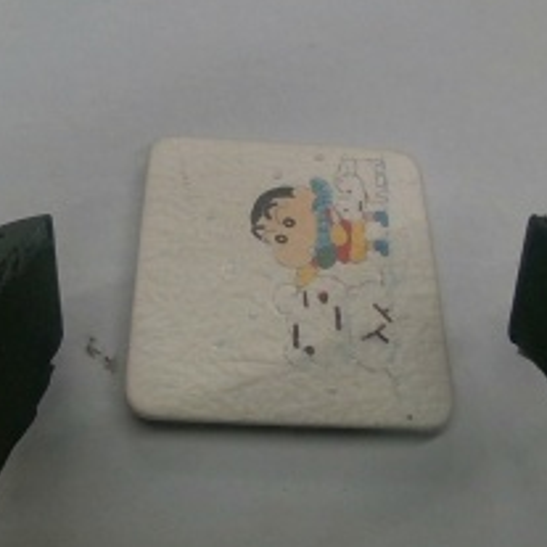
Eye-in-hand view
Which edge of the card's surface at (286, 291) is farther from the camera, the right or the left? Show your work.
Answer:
Normal (right, down, forward): (0.14, -0.39, -0.91)
Result: The right edge
